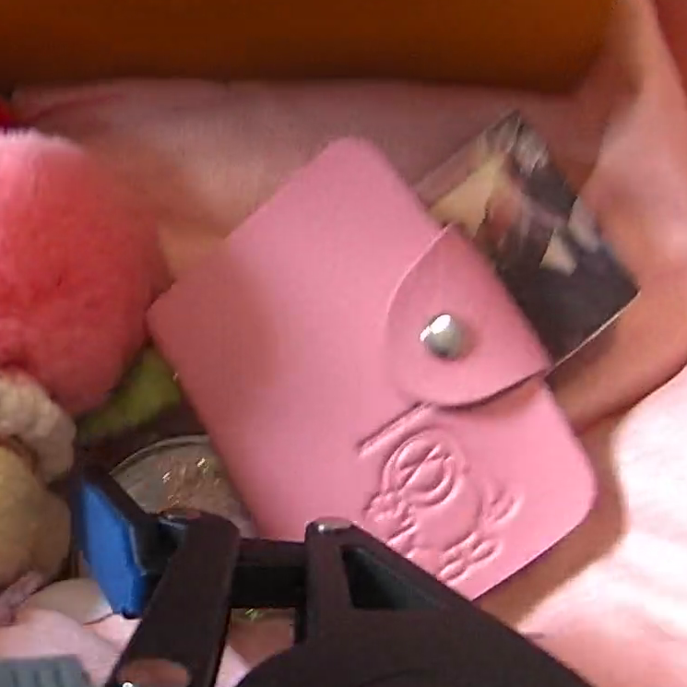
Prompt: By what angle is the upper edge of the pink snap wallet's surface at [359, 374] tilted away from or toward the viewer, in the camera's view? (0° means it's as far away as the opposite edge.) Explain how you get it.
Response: Normal (right, down, forward): x=-0.19, y=-0.04, z=-0.98
Result: 0°.

